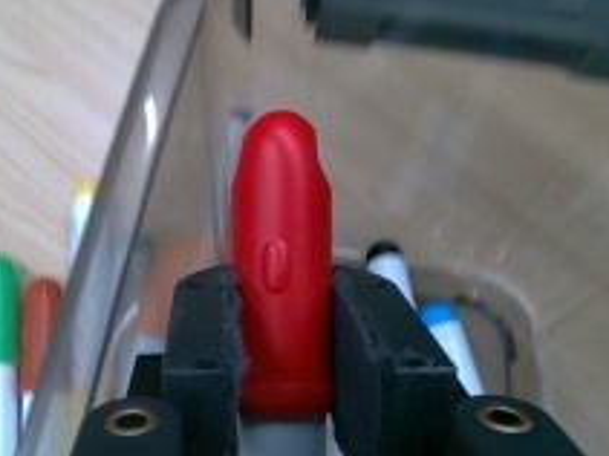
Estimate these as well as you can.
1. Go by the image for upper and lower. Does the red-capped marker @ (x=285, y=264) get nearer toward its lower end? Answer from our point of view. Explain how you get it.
Ends: lower (x=294, y=417); upper (x=275, y=111)
Axis, upper to lower (right, down, forward): (0.07, 0.93, -0.37)
Result: Yes
